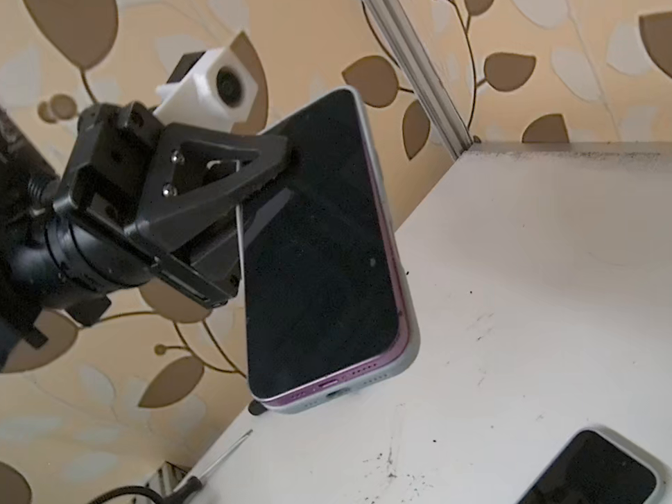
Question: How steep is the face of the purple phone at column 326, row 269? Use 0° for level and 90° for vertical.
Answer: 21 deg

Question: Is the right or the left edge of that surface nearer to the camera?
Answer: right

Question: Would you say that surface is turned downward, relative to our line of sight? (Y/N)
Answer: N

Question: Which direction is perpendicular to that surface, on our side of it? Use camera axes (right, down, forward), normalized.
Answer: (-0.48, -0.54, -0.69)

